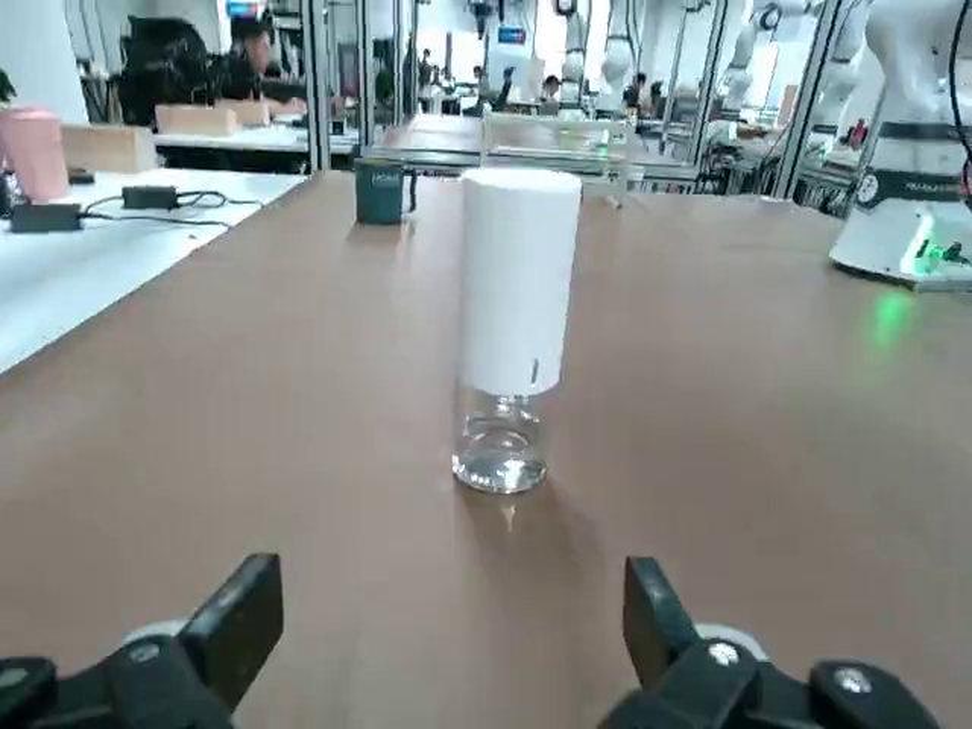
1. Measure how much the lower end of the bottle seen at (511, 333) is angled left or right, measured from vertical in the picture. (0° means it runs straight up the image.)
left by 6 degrees
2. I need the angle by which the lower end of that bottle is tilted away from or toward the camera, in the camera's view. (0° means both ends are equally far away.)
away by 25 degrees
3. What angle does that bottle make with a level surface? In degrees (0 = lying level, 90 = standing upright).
88 degrees
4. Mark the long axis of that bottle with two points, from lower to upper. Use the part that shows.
(494, 492) and (529, 168)
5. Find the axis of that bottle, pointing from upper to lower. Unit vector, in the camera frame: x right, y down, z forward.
(-0.08, 0.89, 0.44)
